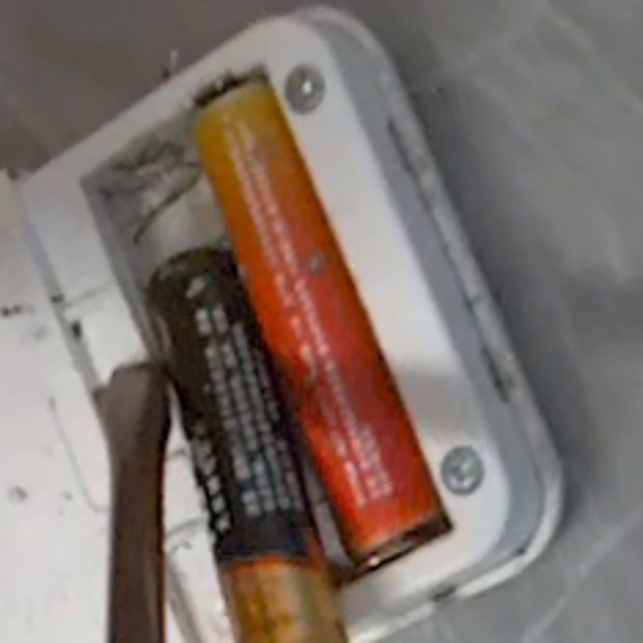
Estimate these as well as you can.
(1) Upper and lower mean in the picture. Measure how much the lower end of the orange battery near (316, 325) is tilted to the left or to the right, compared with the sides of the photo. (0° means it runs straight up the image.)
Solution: 21° right
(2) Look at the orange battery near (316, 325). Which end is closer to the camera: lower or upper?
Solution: Lower
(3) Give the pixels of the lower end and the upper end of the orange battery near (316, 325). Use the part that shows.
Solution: (402, 555) and (227, 90)
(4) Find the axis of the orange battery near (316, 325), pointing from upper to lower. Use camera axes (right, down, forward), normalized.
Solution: (0.37, 0.90, -0.23)
